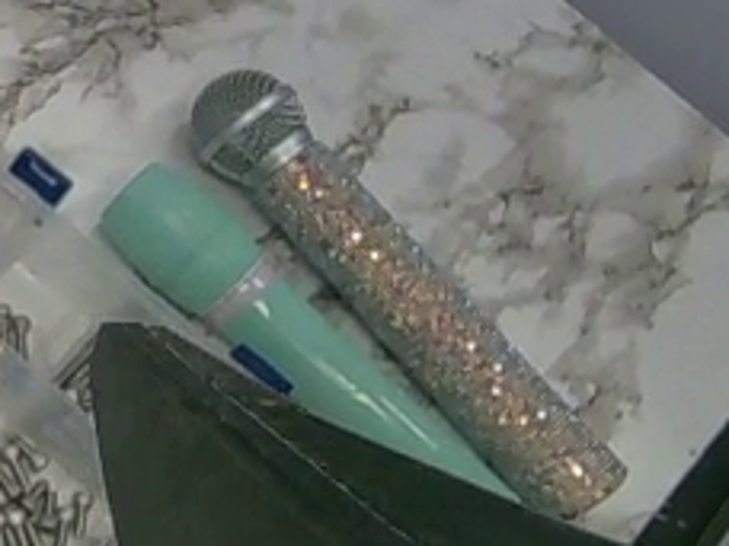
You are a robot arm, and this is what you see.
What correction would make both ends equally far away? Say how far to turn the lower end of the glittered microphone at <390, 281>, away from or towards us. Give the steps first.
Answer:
Ends: lower <596, 503>; upper <208, 87>
Axis, upper to lower (right, down, forward): [0.65, 0.76, 0.05]
Result: Turn it towards us by 4°.
